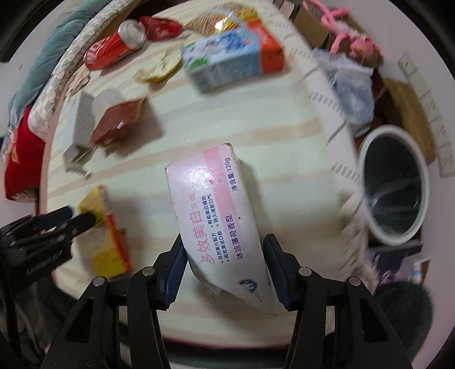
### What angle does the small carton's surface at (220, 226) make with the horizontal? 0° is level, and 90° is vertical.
4 degrees

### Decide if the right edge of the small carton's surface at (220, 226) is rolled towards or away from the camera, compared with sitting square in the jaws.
towards

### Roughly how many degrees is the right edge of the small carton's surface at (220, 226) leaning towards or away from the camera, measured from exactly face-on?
12 degrees towards

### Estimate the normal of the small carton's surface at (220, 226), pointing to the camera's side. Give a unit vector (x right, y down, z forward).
x=-0.16, y=-0.09, z=-0.98

